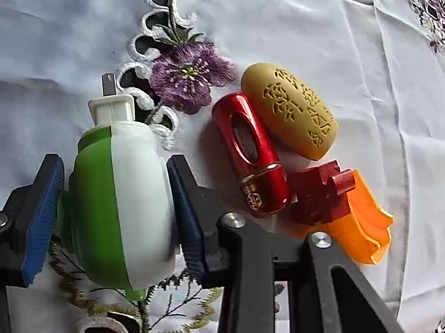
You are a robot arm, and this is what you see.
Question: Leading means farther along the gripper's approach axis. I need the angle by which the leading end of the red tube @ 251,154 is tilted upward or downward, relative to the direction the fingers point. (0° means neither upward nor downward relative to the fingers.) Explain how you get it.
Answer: Ends: upper 224,96; lower 276,212
Axis, lower to upper (right, down, forward): (-0.39, -0.90, 0.17)
Fingers: (-0.32, -0.51, 0.80)
Result: up by 42°

